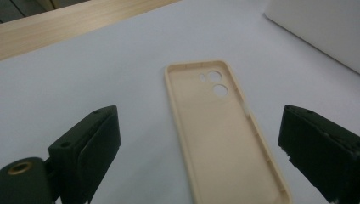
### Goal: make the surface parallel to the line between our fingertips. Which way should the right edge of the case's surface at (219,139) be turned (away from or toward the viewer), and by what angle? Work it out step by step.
Normal (right, down, forward): [0.14, -0.53, -0.84]
Line between the fingertips: [1.00, 0.00, 0.00]
Result: Turn it toward the viewer by 8°

